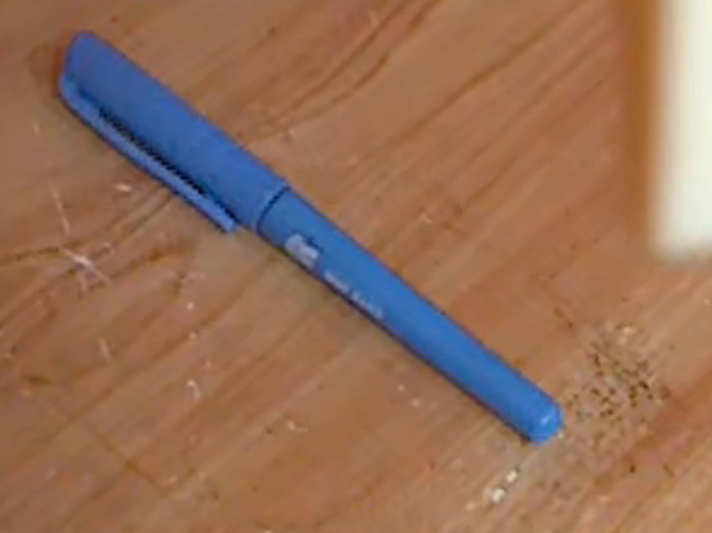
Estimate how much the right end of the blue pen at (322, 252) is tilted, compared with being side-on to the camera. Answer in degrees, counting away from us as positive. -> -14
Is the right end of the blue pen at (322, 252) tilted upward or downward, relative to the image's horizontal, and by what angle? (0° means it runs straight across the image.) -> Downward by 37°
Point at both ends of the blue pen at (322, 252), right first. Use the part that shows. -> (557, 429) and (62, 54)
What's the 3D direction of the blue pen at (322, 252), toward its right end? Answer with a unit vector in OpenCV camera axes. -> (0.79, 0.57, -0.21)
